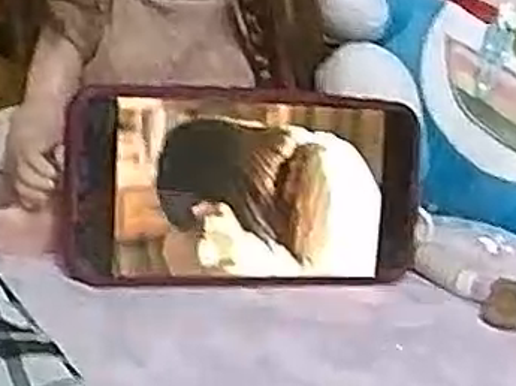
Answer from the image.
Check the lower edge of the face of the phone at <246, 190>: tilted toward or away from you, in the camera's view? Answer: away
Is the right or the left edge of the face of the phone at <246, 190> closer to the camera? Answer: left
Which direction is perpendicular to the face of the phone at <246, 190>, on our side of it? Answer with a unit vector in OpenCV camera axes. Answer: (0.44, 0.14, -0.89)
